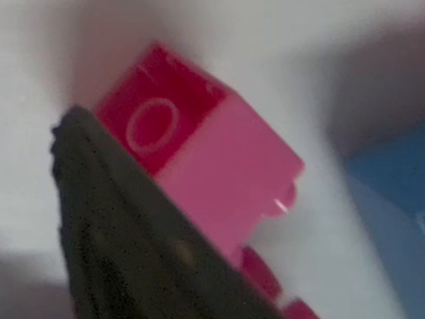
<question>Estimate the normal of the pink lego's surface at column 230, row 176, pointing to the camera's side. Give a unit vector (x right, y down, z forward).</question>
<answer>(0.46, 0.39, -0.80)</answer>
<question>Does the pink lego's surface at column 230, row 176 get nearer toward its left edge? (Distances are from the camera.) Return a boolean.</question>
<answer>true</answer>
